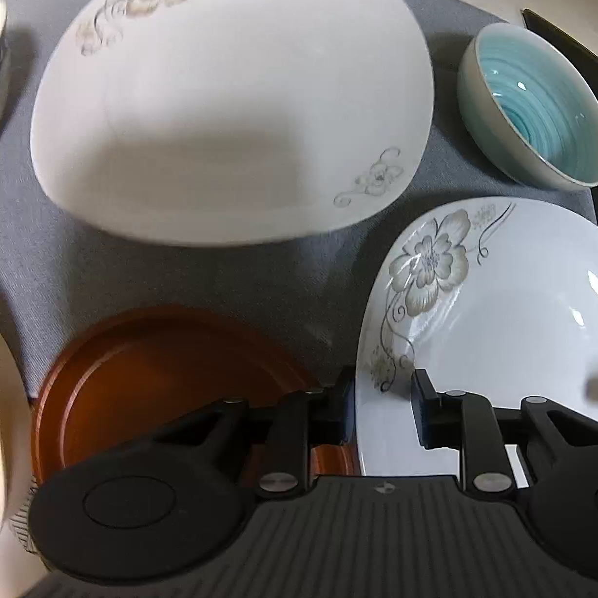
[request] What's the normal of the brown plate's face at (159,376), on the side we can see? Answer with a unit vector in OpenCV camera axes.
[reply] x=0.17, y=-0.09, z=-0.98
